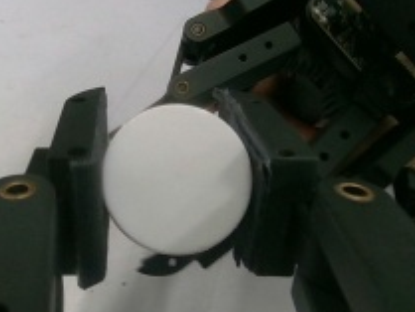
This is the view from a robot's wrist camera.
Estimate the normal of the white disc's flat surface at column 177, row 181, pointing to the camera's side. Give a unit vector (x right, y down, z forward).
x=0.15, y=-0.17, z=-0.97

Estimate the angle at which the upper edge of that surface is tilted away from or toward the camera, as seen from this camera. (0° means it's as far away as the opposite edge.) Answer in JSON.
{"direction": "away", "degrees": 6}

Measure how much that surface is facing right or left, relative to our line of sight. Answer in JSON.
{"direction": "right", "degrees": 5}

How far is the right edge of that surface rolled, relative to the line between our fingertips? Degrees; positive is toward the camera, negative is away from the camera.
1

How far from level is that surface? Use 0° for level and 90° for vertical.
38°.

